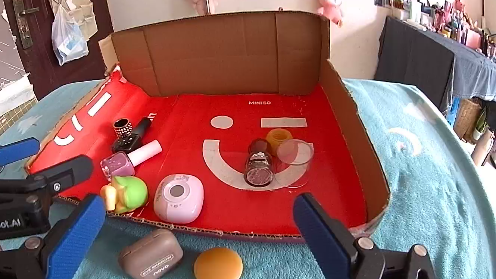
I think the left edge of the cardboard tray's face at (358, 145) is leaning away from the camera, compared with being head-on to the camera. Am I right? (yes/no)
Yes
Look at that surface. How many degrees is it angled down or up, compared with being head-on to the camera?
3° down
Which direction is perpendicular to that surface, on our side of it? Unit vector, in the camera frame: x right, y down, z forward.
(-1.00, 0.01, 0.10)
